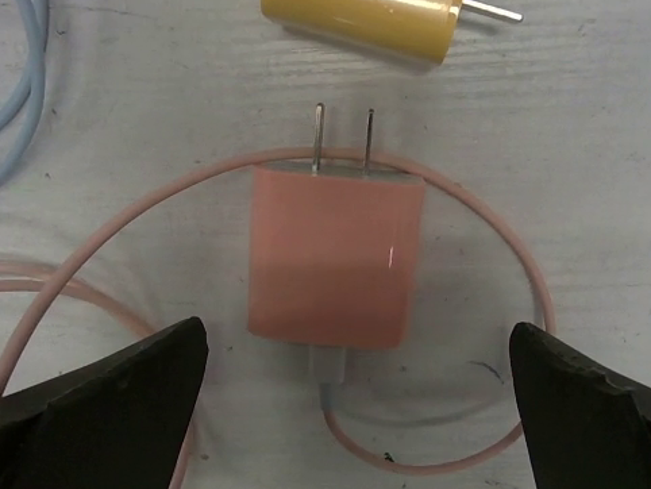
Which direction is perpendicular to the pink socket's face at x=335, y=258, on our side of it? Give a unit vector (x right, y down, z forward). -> [-0.08, 0.25, -0.97]
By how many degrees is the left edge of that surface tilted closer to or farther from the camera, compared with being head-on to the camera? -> 4 degrees farther from the camera
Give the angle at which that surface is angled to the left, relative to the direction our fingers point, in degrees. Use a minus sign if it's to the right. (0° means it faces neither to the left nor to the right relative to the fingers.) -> -1
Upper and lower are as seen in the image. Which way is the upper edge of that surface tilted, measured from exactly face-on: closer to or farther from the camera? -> Closer to the camera
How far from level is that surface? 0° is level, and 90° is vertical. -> 1 degree
